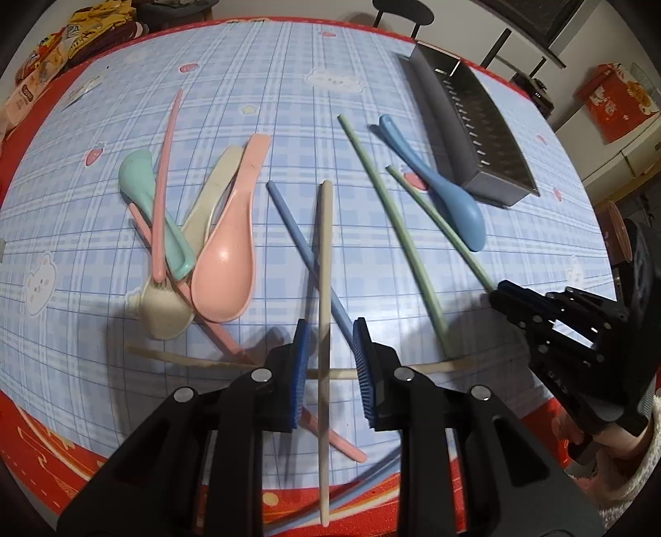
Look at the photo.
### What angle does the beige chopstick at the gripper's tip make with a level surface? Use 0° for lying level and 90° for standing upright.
1°

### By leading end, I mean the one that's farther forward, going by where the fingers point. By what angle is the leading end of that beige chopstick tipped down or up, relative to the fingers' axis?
58° up

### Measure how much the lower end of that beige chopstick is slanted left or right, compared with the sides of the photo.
0°

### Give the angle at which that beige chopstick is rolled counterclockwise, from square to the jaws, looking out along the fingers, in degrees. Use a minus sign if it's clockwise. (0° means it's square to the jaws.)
0

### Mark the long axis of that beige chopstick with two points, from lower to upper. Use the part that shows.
[324, 527] and [325, 180]

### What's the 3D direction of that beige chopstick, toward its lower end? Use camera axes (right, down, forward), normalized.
[0.00, 0.96, -0.28]

